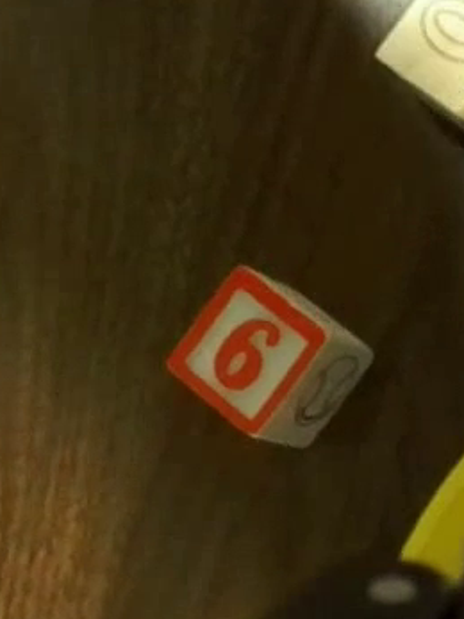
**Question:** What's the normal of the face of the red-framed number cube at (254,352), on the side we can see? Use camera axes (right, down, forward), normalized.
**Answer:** x=-0.44, y=-0.18, z=-0.88

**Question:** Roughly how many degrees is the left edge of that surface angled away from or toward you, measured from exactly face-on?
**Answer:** Away by 26 degrees

